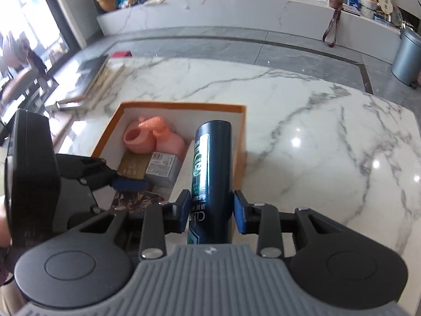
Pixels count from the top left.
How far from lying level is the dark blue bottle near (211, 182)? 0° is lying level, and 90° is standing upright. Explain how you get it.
Ends: upper (213, 120); lower (210, 244)
Axis, lower to upper (right, down, forward): (0.03, -0.91, 0.40)
Up: (-0.15, -0.51, -0.85)
Result: 7 deg
